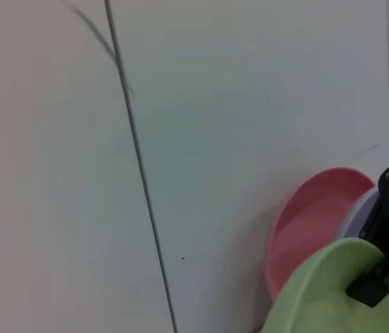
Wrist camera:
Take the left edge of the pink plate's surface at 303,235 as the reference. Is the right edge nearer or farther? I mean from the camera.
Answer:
farther
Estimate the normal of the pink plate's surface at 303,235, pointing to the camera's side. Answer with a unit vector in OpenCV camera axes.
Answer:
x=0.53, y=-0.04, z=-0.85
